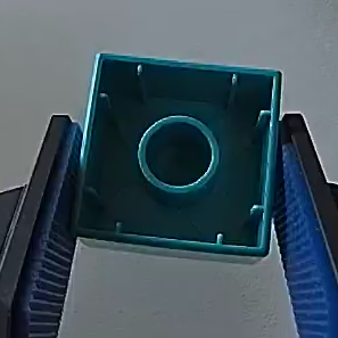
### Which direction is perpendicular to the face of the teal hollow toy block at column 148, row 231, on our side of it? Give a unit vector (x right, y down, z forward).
[0.02, -0.12, -0.99]

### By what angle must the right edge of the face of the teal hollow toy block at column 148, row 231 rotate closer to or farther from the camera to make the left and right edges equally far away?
0°

